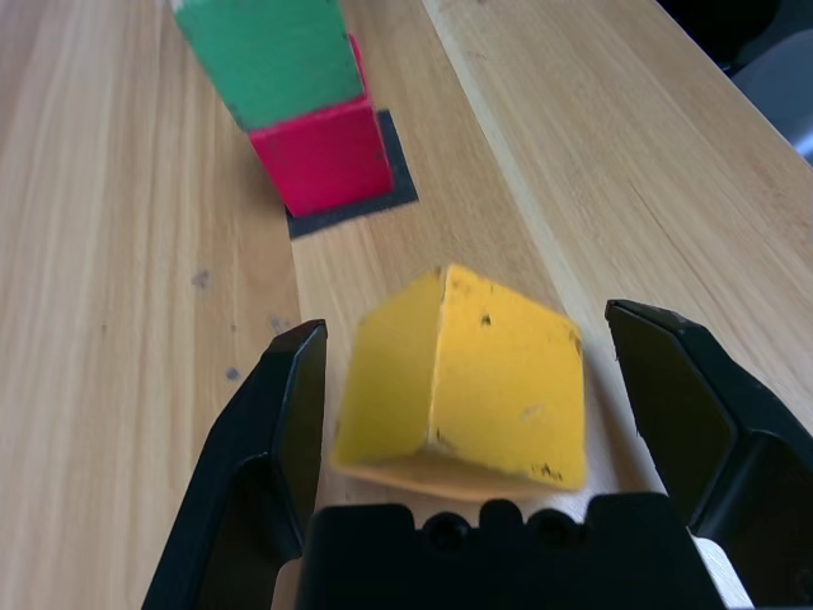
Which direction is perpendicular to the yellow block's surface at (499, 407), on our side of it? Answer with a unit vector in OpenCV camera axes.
x=0.46, y=-0.34, z=-0.82
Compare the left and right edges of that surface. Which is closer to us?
left
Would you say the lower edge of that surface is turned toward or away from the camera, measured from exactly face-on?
toward
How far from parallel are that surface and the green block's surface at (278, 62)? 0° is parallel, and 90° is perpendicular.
75°
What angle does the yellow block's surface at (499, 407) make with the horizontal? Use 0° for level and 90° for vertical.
38°
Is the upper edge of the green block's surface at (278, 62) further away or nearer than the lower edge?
nearer
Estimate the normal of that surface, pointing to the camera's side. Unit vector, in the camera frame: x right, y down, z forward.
x=0.21, y=0.82, z=-0.53
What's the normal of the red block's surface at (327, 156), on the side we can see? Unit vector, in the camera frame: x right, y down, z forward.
x=0.18, y=0.83, z=-0.53
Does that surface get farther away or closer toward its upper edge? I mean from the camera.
closer
